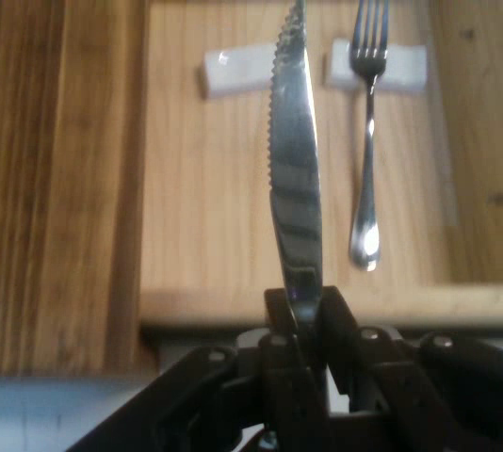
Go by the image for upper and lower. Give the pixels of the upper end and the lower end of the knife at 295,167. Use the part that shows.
287,1 and 304,323

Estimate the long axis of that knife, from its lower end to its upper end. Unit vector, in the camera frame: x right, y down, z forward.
x=-0.07, y=-0.97, z=-0.23

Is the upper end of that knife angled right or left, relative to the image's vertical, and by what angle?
left by 3°

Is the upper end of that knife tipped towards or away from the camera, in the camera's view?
towards

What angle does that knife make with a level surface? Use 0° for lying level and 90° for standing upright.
31°

